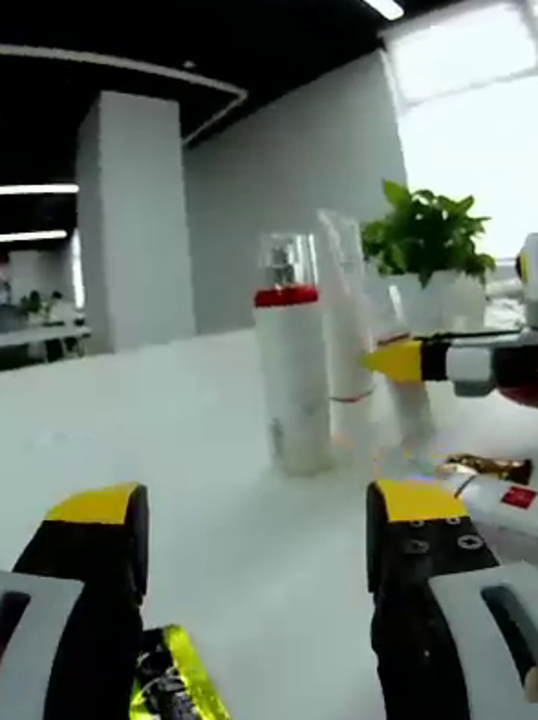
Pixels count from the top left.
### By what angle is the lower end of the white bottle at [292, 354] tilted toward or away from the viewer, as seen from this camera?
away from the viewer by 8°

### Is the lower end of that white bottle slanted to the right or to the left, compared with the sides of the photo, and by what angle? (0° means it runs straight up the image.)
to the right by 4°

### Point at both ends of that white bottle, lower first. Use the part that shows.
[298, 474] and [282, 234]

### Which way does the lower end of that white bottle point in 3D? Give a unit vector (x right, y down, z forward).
(0.07, 0.99, 0.13)

